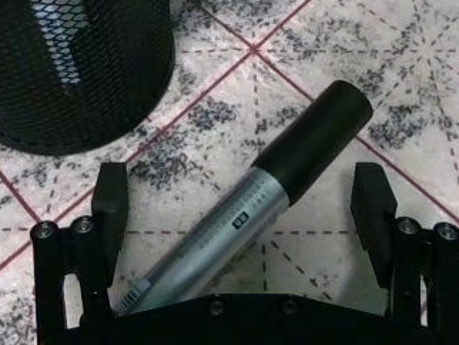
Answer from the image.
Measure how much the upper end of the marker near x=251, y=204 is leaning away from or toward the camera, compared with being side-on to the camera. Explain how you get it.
Ends: upper x=360, y=92; lower x=129, y=327
Axis, lower to upper (right, down, forward): [0.71, -0.66, 0.25]
Result: away by 15 degrees
